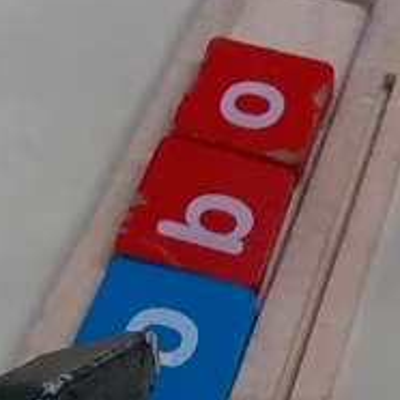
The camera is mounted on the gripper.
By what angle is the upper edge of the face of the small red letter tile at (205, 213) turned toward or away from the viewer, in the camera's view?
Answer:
34° away.
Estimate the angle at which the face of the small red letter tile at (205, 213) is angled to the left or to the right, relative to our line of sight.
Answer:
3° left.
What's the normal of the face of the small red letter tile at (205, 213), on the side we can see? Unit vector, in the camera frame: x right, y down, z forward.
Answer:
(-0.05, -0.57, -0.82)
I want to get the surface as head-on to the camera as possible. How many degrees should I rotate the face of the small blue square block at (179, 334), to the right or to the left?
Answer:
Turn it 5° right.
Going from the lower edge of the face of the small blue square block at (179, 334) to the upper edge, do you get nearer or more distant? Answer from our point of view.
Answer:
More distant.
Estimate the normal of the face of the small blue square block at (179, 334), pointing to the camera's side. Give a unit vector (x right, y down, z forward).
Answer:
(-0.05, -0.58, -0.82)
